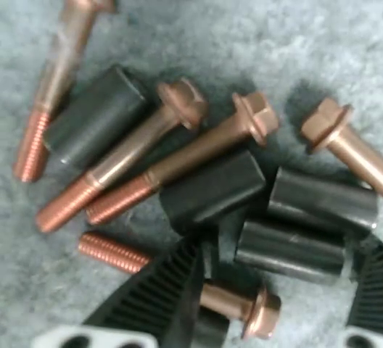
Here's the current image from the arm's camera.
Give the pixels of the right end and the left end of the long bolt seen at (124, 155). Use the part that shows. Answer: (197, 89) and (41, 230)
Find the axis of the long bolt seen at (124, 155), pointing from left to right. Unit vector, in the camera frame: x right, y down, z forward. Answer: (0.72, -0.61, -0.32)
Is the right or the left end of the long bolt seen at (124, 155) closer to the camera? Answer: right
